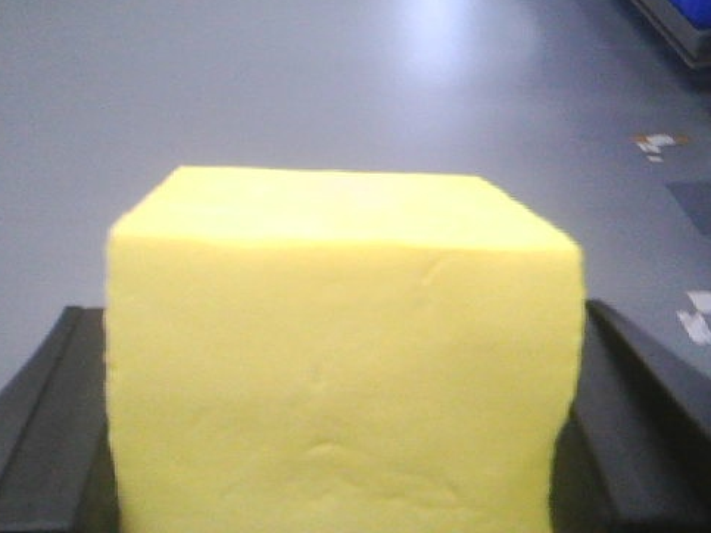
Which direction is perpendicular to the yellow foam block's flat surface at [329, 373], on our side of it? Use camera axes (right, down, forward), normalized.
x=0.05, y=0.34, z=-0.94

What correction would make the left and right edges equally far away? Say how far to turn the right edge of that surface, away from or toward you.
Turn it 1 degree toward me

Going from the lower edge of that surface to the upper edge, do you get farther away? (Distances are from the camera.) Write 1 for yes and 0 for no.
0

